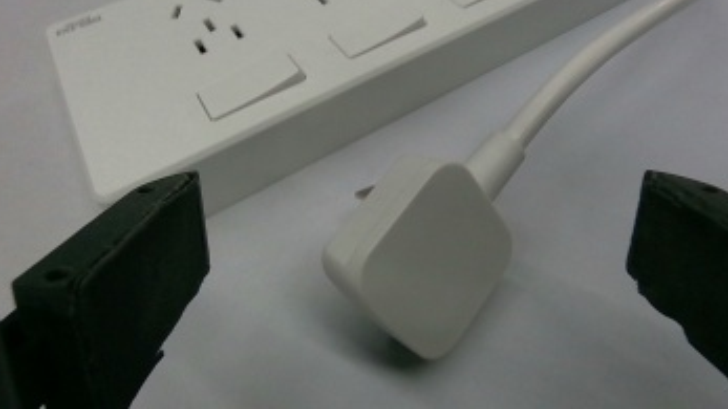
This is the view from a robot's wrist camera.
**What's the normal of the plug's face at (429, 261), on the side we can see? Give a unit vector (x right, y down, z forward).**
x=0.49, y=0.25, z=-0.84

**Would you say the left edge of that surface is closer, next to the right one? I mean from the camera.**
yep

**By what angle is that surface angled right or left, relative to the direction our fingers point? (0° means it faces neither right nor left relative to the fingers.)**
right by 31 degrees

